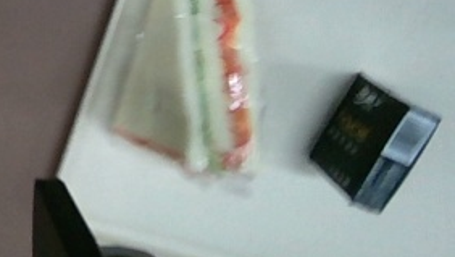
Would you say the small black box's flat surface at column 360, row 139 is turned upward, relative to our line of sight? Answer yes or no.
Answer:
yes
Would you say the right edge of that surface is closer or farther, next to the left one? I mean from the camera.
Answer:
closer
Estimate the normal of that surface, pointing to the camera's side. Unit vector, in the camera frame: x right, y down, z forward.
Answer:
(-0.78, -0.31, -0.55)
